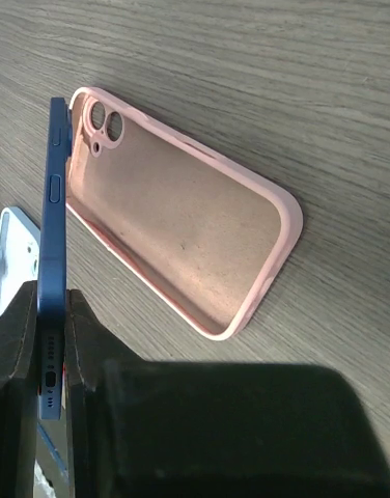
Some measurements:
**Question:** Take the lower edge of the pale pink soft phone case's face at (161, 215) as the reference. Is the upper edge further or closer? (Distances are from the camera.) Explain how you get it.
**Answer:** Normal (right, down, forward): (-0.66, 0.18, -0.73)
Result: Closer

